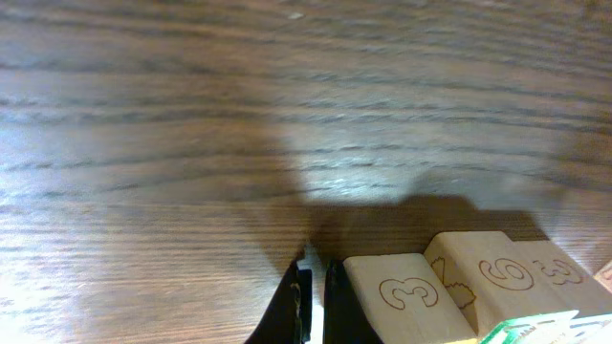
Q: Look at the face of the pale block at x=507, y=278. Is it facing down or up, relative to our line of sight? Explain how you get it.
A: Normal (right, down, forward): [0.21, -0.79, -0.57]
Result: up
